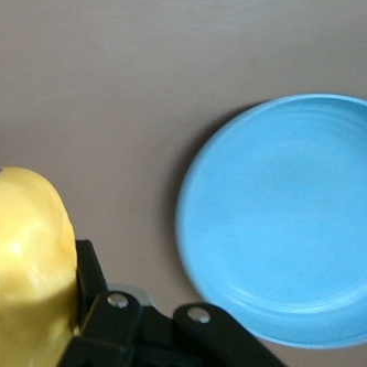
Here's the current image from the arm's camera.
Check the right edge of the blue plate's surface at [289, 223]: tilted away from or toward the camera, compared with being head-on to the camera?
Away.

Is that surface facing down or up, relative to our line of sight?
Down.

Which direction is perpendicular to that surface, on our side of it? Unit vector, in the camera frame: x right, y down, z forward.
(0.28, 0.25, -0.92)

